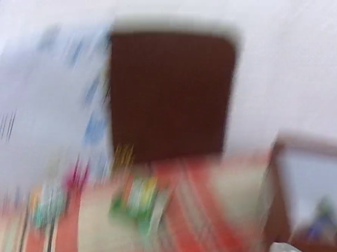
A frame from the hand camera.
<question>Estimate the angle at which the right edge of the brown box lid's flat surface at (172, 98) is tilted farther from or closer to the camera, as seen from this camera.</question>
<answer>13° farther</answer>
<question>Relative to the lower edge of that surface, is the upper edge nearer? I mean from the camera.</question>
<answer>yes</answer>
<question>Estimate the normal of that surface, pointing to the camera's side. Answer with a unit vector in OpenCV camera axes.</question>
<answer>x=0.22, y=0.27, z=-0.94</answer>
